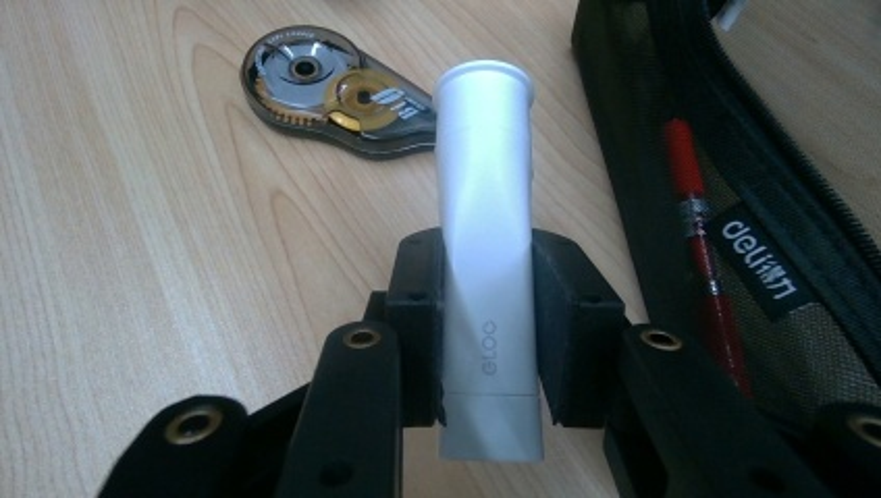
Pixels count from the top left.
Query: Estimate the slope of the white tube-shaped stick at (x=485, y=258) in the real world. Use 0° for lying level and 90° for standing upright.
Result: 13°
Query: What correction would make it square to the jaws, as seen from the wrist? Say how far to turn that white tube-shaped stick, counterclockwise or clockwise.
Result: turn it clockwise by 2°
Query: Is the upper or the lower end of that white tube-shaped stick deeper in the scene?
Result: the upper end
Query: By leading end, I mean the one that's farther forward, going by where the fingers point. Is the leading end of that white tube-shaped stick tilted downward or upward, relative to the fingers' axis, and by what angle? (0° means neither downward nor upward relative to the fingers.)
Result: upward by 58°
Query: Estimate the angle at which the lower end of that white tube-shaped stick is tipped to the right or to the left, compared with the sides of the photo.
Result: to the right by 3°
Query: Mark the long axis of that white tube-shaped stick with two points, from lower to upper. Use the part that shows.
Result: (x=494, y=460) and (x=475, y=61)
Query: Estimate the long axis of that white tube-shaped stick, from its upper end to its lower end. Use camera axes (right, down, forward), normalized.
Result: x=0.02, y=0.97, z=-0.26
